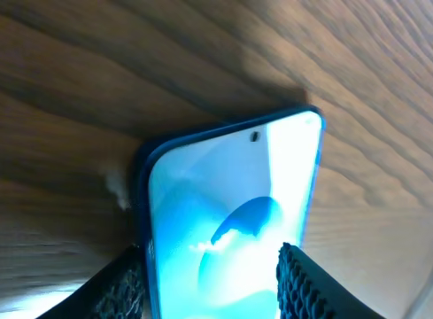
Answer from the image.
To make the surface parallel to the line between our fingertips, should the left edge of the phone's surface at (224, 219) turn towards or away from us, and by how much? Turn it 31 deg away from us
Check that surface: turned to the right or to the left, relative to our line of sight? Right
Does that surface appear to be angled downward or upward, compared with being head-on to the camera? Down
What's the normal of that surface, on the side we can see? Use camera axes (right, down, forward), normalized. [0.52, 0.33, -0.79]
